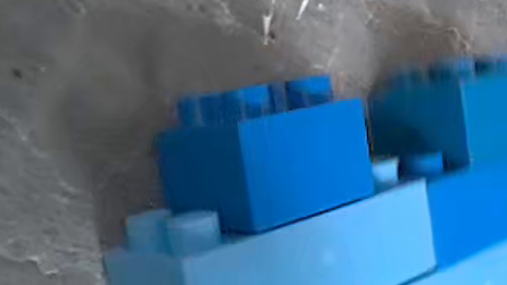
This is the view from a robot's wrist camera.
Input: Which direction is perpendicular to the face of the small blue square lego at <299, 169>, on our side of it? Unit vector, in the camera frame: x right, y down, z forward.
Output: (0.52, -0.09, -0.85)
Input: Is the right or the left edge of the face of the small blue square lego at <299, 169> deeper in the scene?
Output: The right edge.
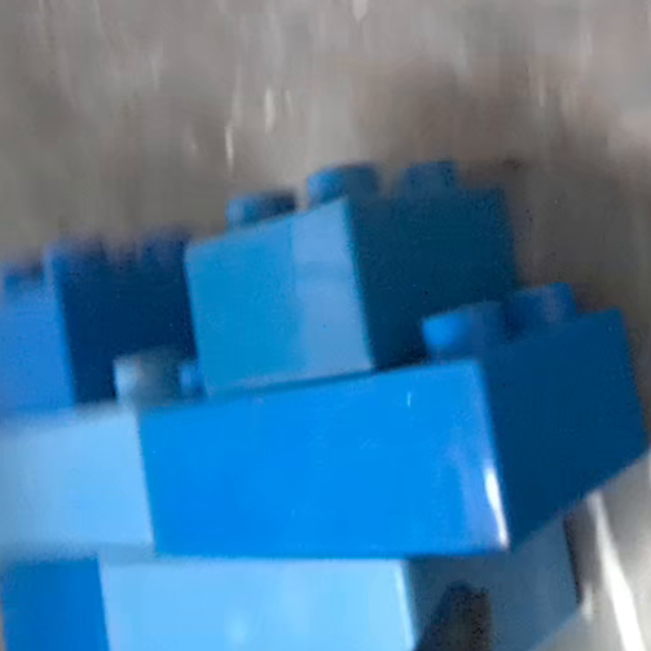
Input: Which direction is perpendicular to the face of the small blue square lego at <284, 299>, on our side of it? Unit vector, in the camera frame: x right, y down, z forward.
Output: (-0.72, 0.10, -0.69)
